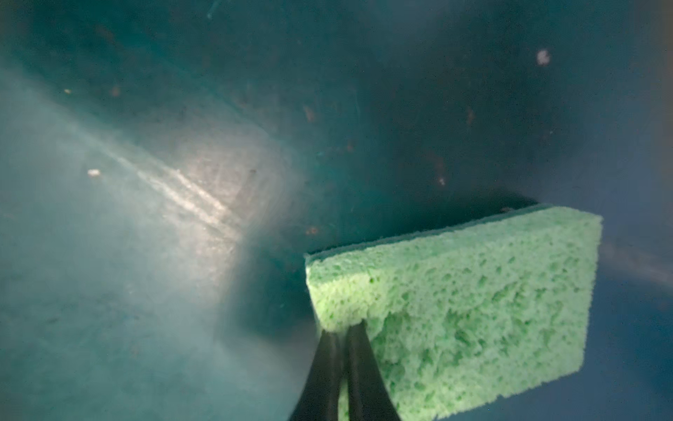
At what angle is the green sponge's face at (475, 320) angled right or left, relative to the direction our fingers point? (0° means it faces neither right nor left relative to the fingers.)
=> Right by 8°
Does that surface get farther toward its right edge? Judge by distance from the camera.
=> Yes
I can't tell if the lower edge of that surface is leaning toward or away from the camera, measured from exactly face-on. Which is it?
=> Away
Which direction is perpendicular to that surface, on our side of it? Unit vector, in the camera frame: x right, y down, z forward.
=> (0.14, 0.24, -0.96)
